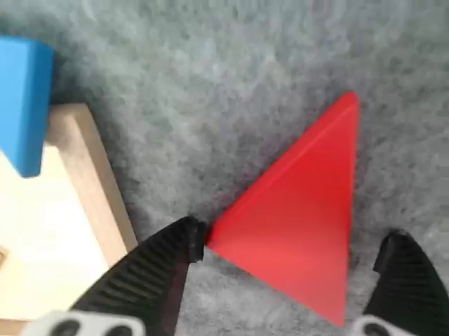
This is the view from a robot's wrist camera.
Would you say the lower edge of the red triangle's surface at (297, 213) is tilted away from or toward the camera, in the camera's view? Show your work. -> Normal (right, down, forward): [-0.07, 0.54, -0.84]
Result: away
